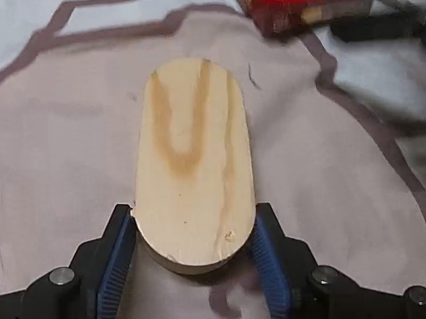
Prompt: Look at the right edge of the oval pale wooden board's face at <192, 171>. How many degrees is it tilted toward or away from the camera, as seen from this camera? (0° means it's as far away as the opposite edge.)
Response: 4° away

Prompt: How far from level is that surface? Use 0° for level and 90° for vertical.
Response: 5°

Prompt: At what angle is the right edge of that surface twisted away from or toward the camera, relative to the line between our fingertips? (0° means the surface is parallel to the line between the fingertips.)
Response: 2° away

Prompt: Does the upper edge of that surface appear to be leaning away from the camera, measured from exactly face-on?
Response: yep

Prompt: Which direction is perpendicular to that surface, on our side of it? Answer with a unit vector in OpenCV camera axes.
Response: x=0.11, y=-0.46, z=-0.88

